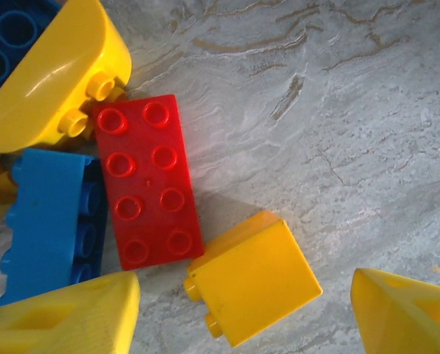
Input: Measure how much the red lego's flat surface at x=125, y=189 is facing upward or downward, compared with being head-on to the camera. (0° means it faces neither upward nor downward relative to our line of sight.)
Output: 3° down.
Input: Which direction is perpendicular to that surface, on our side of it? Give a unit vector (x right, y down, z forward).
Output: x=0.11, y=0.01, z=-0.99
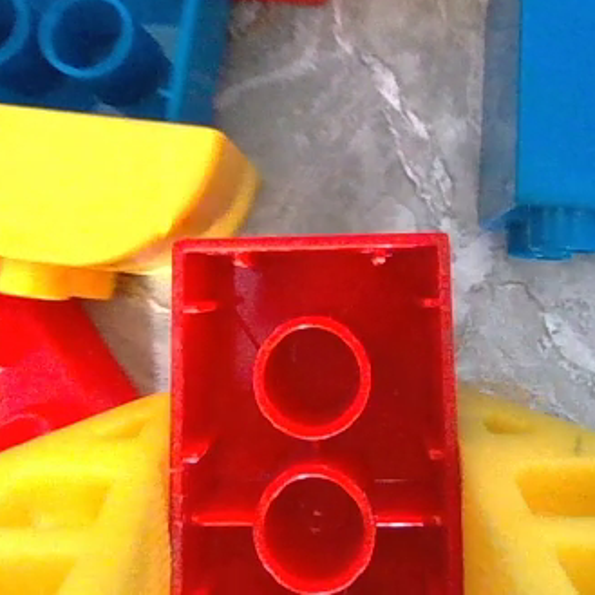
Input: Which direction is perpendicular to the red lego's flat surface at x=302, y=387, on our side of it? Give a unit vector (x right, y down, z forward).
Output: x=-0.12, y=0.00, z=-0.99
